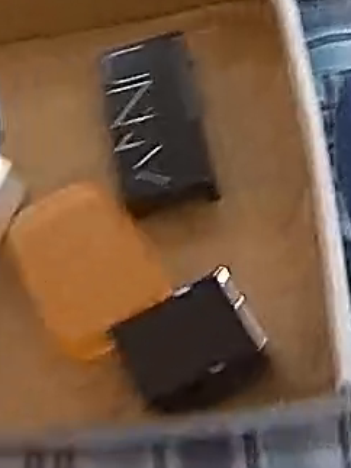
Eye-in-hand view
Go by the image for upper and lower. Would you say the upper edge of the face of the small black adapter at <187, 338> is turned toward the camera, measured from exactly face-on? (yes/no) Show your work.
Normal (right, down, forward): [-0.23, -0.39, -0.89]
Result: No

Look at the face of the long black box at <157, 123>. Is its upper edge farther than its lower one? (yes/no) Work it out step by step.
Normal (right, down, forward): [-0.23, -0.37, -0.90]
Result: Yes

